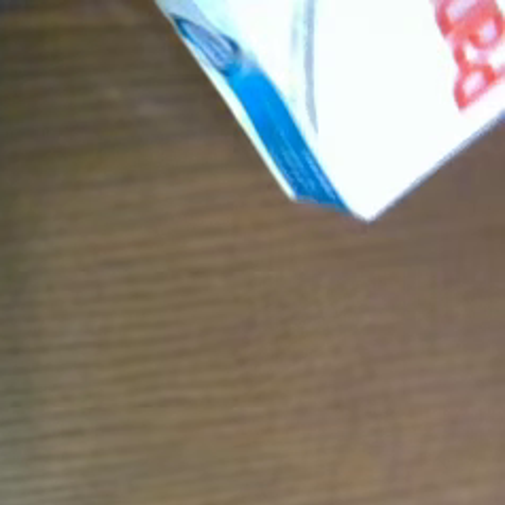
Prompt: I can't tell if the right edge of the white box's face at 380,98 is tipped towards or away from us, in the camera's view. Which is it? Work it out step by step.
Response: Normal (right, down, forward): [0.43, 0.39, -0.81]
Result: Away from us.

